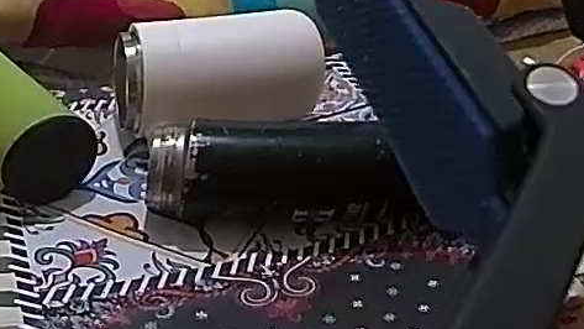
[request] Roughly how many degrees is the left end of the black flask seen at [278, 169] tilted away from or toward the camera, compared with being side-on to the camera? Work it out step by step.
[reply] Ends: left [137, 174]; right [418, 154]
Axis, right to left (right, down, forward): x=-0.98, y=0.03, z=-0.22
Result: toward by 12 degrees
